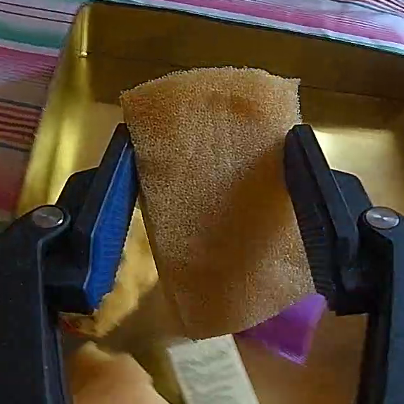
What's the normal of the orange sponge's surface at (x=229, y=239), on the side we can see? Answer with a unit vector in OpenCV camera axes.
(0.19, 0.19, -0.96)

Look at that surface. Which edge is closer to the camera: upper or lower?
upper

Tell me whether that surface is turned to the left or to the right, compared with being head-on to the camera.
right

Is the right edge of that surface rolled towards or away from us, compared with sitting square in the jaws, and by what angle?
away by 12°

